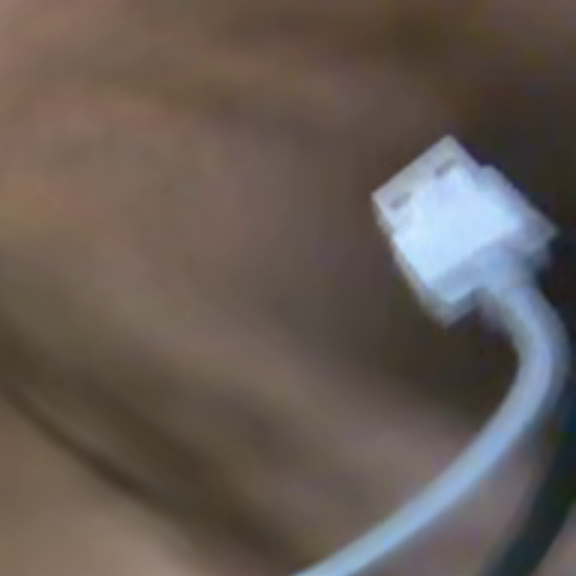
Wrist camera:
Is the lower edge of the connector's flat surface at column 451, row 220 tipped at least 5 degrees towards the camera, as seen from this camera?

yes

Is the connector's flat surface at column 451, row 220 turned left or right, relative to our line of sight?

left

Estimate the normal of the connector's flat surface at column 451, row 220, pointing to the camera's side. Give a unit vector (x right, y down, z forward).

[-0.35, -0.22, -0.91]

